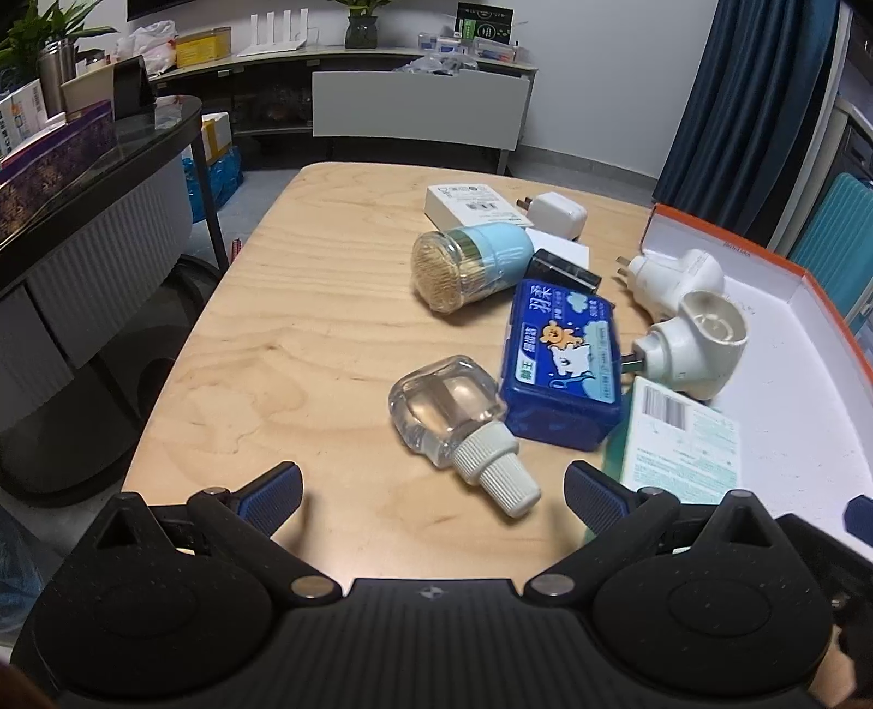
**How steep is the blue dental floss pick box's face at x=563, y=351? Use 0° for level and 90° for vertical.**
3°.

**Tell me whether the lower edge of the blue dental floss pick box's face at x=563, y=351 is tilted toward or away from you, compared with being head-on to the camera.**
Toward.

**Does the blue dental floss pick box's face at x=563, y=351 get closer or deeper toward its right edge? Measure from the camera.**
Deeper.

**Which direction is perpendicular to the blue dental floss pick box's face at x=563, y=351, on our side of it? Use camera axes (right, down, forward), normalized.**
x=0.08, y=-0.66, z=-0.75

